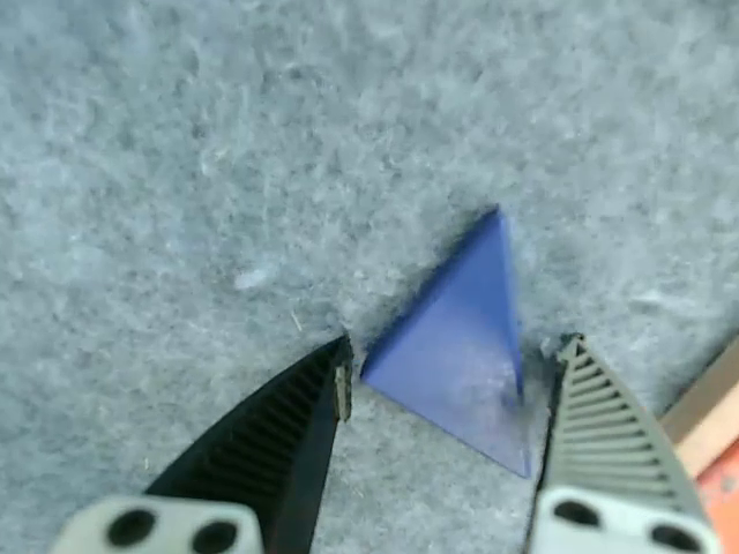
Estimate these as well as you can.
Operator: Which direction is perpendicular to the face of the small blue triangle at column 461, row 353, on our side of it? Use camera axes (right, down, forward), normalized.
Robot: (-0.03, 0.41, -0.91)
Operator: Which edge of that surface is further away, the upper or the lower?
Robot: Lower
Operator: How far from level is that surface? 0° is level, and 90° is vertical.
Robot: 1 degree
